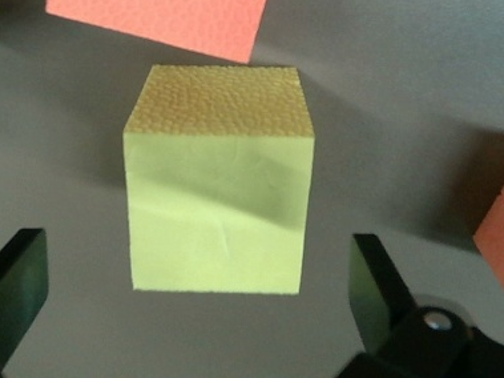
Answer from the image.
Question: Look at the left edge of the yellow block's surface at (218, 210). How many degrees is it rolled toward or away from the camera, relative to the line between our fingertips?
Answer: 0°.

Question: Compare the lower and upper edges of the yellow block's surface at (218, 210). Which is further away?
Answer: The lower edge.

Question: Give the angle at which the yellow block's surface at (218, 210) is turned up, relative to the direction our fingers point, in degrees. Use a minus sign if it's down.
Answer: -14

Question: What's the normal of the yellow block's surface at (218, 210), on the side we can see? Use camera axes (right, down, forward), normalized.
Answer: (0.03, 0.54, -0.84)

